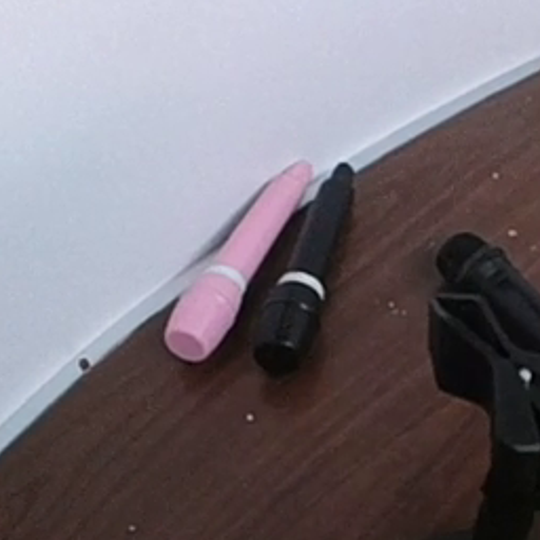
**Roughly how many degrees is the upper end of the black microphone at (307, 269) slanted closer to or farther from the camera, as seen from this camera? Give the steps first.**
Ends: upper (349, 165); lower (271, 374)
Axis, lower to upper (right, down, forward): [0.25, -0.63, 0.74]
Result: 50° farther from the camera

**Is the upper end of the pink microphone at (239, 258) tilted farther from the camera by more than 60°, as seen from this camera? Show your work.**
Ends: upper (305, 162); lower (178, 357)
Axis, lower to upper (right, down, forward): [0.35, -0.61, 0.71]
Result: No

